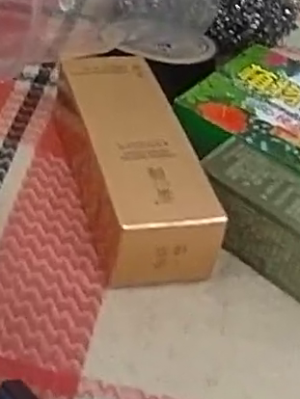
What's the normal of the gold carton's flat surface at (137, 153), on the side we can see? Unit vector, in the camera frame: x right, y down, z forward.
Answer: [0.13, -0.73, -0.67]
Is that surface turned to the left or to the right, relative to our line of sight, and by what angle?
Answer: right by 10 deg
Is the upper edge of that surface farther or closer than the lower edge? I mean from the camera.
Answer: farther
